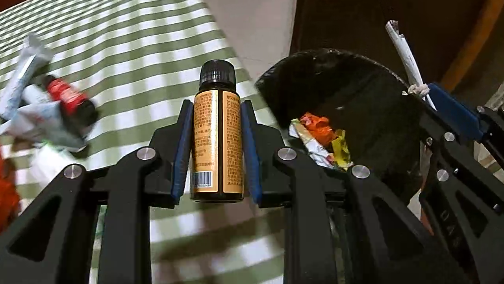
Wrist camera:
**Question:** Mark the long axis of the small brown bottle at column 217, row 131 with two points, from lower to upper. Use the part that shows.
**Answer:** column 218, row 202 and column 217, row 59

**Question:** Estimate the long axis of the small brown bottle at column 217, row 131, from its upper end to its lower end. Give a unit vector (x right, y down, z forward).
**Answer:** x=0.07, y=0.96, z=-0.28

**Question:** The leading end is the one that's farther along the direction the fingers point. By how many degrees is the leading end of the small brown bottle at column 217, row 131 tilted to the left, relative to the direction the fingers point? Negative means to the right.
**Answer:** 0

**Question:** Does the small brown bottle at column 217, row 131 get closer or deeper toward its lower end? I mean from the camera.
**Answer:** closer

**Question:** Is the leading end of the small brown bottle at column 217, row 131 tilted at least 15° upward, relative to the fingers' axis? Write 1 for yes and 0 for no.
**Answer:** 1

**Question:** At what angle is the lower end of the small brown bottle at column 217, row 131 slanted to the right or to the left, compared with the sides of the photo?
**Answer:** 1° right

